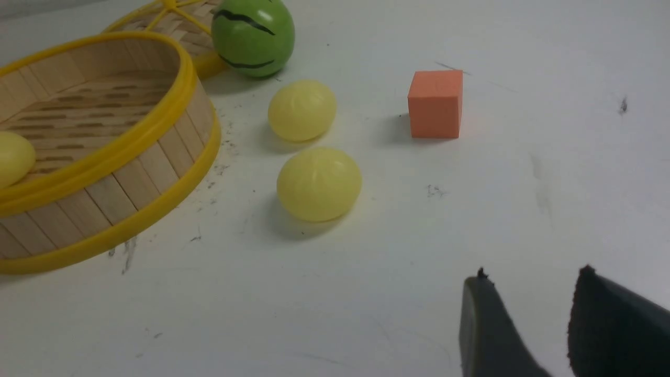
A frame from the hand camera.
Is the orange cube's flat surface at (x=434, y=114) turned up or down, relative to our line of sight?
Down.
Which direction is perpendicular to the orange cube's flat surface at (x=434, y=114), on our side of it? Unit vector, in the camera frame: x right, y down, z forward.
(-0.26, 0.70, -0.67)
